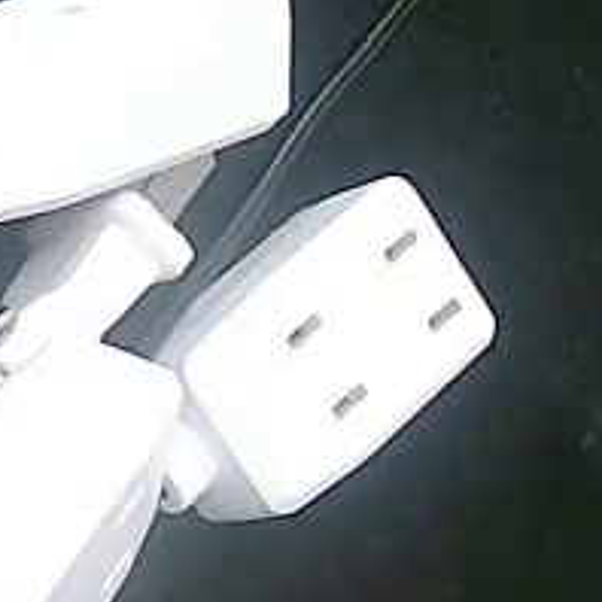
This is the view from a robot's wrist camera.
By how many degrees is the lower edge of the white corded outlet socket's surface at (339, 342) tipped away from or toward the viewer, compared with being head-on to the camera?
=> Toward by 7°
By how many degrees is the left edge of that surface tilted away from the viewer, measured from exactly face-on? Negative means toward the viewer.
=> -41
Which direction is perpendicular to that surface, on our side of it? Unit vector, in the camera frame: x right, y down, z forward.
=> [0.63, -0.11, -0.76]
